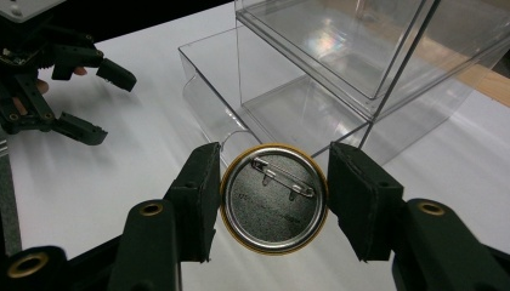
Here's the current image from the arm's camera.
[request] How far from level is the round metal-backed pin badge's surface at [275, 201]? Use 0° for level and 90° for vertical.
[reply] 10 degrees
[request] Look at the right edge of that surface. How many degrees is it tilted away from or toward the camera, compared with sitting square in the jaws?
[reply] toward the camera by 4 degrees
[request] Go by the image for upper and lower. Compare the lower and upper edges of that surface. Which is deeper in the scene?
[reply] the upper edge
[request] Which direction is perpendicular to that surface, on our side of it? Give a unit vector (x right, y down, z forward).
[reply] x=-0.06, y=-0.48, z=-0.88
